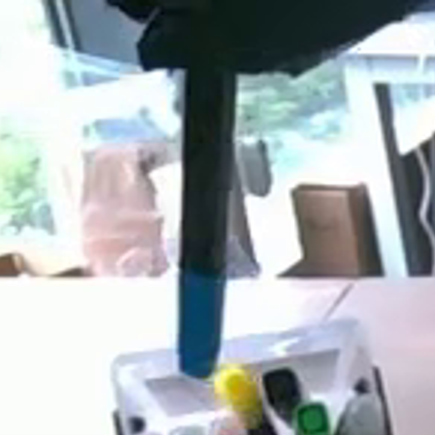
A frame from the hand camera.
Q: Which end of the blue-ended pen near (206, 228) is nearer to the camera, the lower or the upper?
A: the upper end
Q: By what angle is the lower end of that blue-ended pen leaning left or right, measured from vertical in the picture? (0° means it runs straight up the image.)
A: left by 3°
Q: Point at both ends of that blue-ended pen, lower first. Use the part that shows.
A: (198, 375) and (214, 69)
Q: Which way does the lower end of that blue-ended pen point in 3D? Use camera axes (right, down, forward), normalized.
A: [-0.10, 0.99, 0.13]
